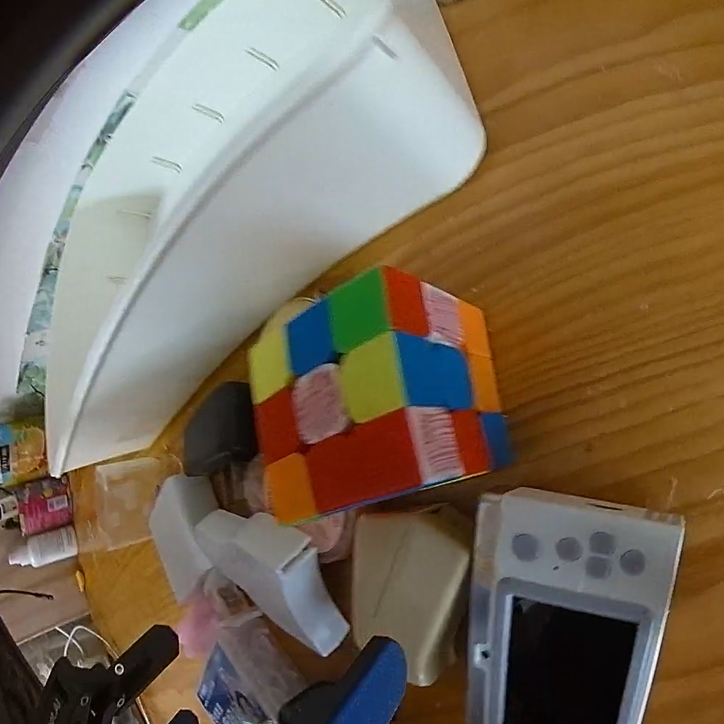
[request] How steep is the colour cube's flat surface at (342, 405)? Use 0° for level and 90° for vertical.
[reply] 1 degree
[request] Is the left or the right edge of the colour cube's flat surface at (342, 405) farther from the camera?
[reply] the left edge
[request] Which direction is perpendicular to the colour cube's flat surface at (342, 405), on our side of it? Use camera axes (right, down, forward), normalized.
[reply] x=-0.63, y=-0.14, z=-0.76
